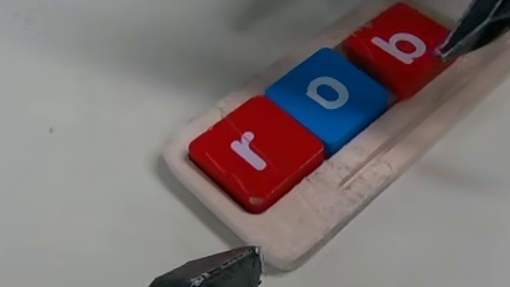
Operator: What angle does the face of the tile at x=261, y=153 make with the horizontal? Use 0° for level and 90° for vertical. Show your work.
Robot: Normal (right, down, forward): (-0.06, -0.57, -0.82)
Up: (-0.09, -0.57, -0.81)
Result: 2 degrees
